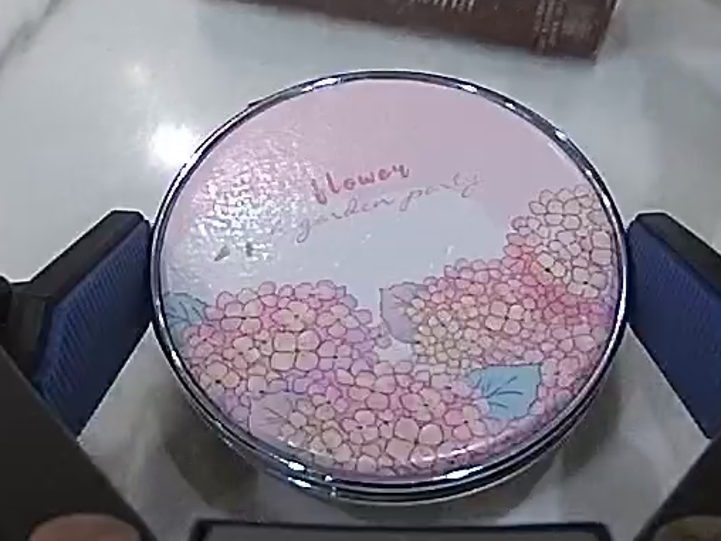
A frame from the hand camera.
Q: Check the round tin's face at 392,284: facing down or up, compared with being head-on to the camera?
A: up
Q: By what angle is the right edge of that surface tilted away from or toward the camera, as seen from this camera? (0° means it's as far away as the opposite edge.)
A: 1° toward the camera
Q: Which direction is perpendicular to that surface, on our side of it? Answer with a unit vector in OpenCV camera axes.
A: (-0.03, -0.45, -0.89)
